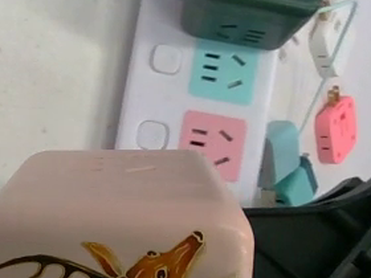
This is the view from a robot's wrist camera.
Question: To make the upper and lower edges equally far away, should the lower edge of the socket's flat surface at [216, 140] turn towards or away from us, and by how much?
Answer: Turn it away from us by 2°

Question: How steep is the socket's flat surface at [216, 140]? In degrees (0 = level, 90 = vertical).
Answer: 52°

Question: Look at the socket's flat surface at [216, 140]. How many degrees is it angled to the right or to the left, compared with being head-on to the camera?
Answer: To the right by 4°

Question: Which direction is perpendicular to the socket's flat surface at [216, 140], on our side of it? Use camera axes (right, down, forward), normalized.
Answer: [0.02, -0.04, -1.00]

